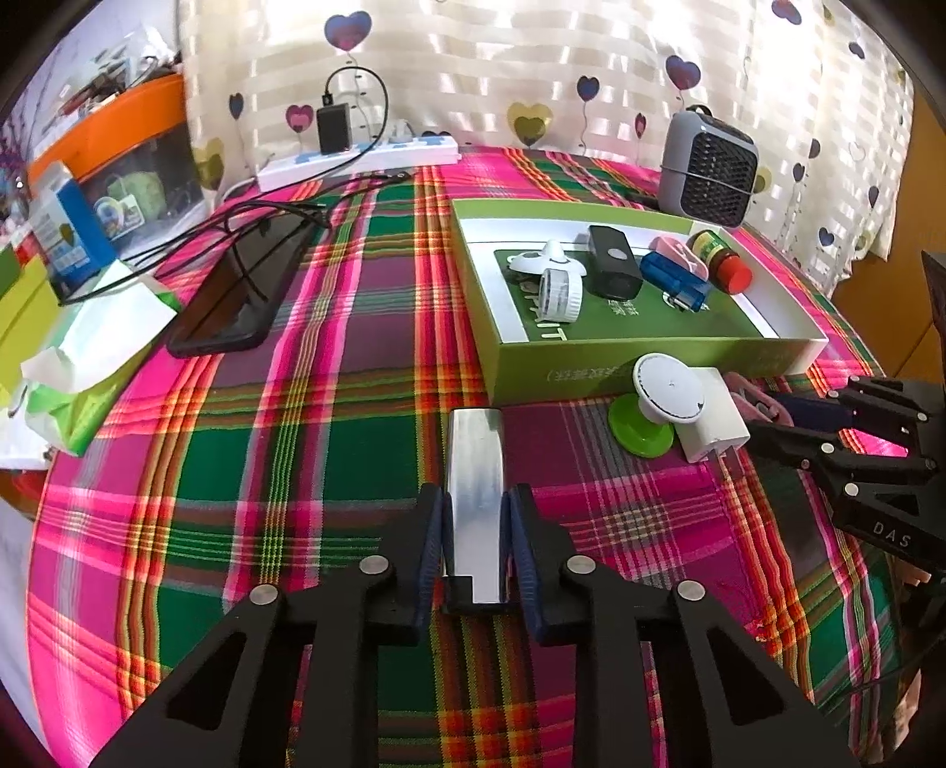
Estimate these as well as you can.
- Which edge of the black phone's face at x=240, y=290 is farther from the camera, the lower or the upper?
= Upper
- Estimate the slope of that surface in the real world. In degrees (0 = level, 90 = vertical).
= 1°
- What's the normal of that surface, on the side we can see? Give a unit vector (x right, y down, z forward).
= x=0.05, y=-0.63, z=-0.78
